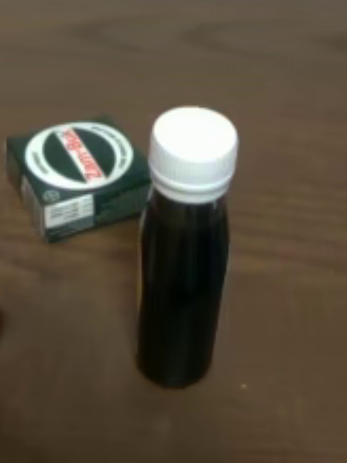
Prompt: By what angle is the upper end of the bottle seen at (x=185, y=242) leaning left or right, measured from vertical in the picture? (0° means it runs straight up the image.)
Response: right by 4 degrees

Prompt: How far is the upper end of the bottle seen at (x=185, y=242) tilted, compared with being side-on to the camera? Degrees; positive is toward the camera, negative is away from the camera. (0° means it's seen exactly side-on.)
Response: 38

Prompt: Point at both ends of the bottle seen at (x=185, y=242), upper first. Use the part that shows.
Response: (x=195, y=108) and (x=175, y=387)

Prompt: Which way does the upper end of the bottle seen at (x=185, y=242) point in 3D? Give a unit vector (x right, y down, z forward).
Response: x=0.05, y=-0.81, z=-0.59

